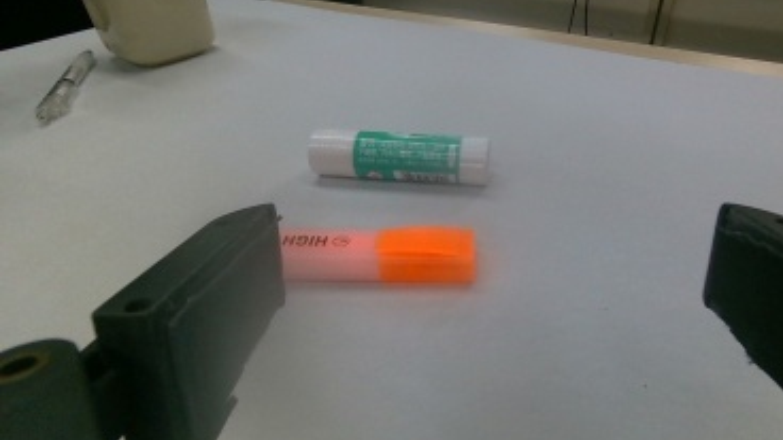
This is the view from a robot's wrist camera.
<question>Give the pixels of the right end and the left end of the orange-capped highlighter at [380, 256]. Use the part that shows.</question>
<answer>[475, 258] and [280, 254]</answer>
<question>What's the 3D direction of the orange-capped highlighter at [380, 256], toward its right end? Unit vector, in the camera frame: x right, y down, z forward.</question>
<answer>[0.99, 0.02, -0.16]</answer>
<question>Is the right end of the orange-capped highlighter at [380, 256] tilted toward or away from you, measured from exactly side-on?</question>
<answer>Toward.</answer>
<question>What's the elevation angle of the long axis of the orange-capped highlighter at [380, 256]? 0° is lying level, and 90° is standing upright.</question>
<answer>1°.</answer>
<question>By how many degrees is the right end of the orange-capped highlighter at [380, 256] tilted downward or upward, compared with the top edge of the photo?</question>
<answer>Down by 1°.</answer>
